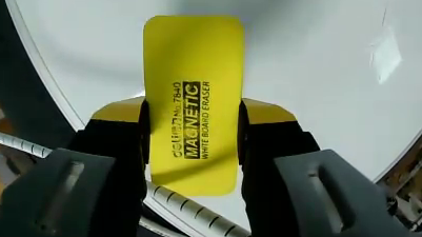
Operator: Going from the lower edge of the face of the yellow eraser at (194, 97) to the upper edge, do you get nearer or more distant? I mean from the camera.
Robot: Nearer.
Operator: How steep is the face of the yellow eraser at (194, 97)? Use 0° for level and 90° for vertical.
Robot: 6 degrees.
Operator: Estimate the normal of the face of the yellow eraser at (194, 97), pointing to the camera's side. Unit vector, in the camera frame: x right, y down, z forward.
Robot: x=0.05, y=0.40, z=-0.92
